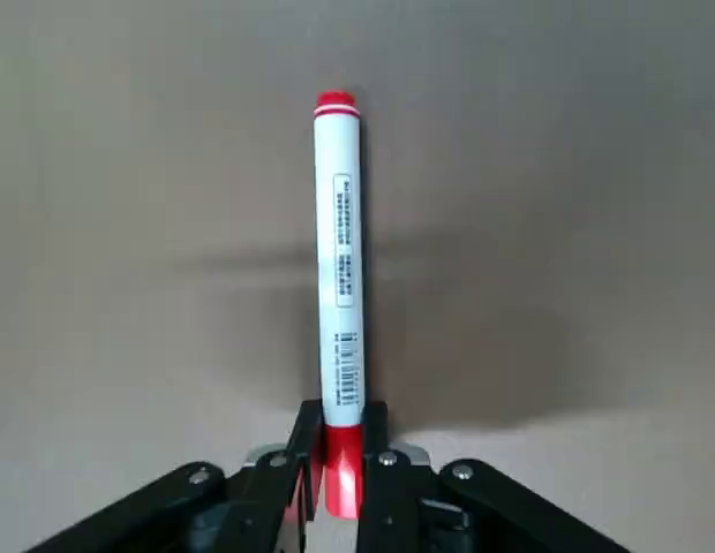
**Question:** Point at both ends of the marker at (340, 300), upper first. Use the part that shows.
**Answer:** (335, 90) and (345, 518)

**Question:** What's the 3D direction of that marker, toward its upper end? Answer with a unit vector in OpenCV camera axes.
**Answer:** (-0.02, -1.00, 0.05)

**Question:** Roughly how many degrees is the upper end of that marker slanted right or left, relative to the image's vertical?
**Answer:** left by 1 degree

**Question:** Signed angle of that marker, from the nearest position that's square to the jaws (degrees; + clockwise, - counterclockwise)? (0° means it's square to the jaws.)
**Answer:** -1

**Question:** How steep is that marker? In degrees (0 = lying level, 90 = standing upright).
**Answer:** 0 degrees

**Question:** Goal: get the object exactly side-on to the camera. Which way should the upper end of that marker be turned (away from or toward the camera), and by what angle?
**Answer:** 0 degrees

